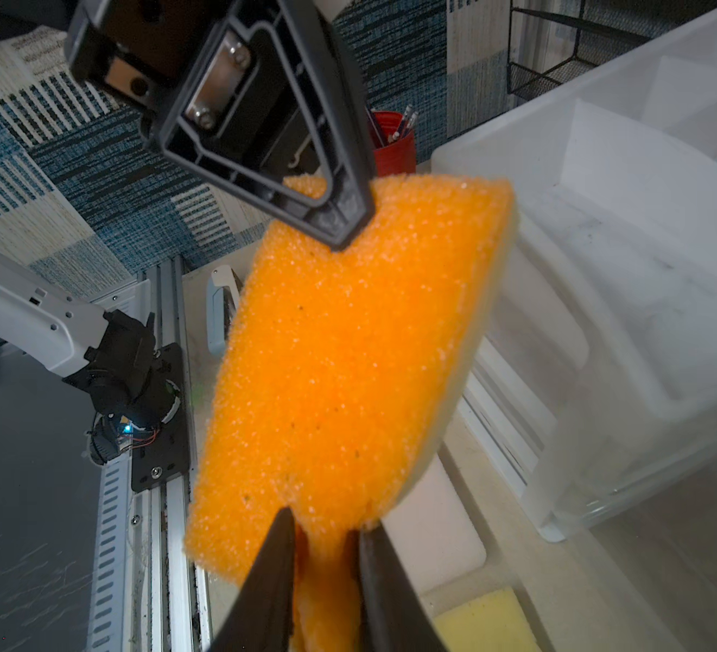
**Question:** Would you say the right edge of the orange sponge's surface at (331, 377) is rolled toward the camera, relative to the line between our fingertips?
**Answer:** Yes

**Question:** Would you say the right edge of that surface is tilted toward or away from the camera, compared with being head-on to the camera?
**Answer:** Toward

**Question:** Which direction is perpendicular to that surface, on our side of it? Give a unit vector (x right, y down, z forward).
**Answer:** (-0.44, -0.22, -0.87)

